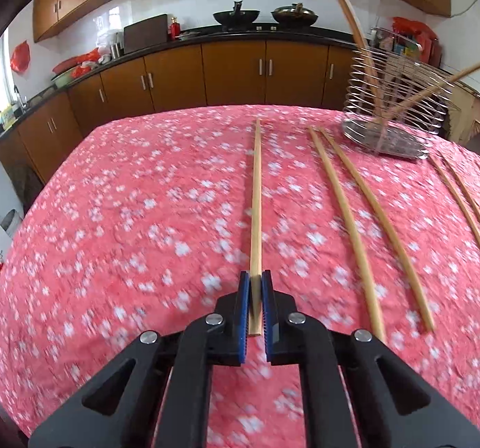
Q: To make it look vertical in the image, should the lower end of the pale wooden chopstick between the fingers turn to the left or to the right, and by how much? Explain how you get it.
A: Ends: lower [255, 335]; upper [257, 118]
Result: Turn it to the right by 1°.
